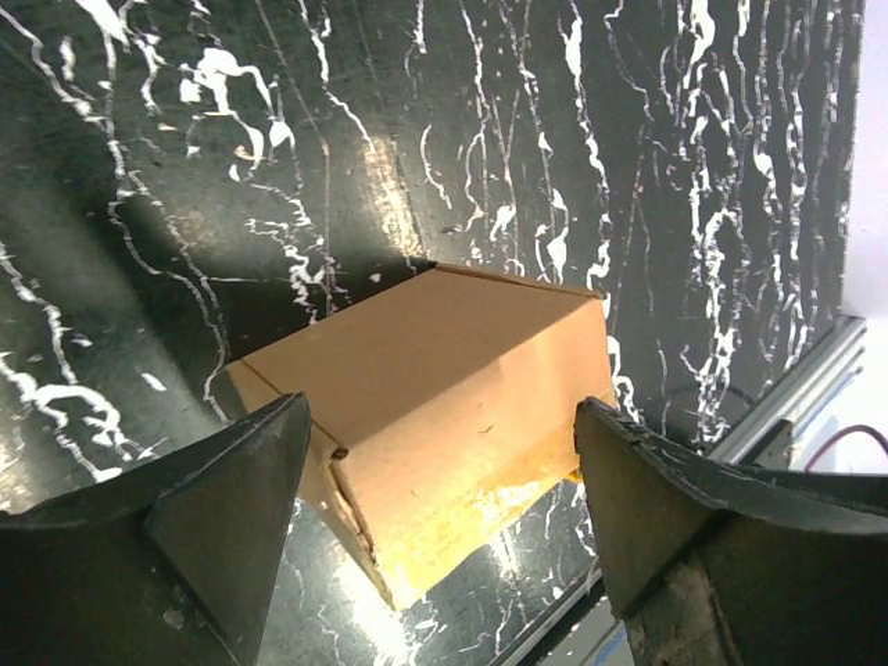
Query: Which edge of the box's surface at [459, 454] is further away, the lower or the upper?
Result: lower
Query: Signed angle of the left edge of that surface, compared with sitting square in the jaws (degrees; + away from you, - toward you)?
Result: -34
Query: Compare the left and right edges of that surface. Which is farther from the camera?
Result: right
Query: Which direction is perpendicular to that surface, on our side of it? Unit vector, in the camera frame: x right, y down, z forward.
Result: [0.56, 0.18, -0.81]
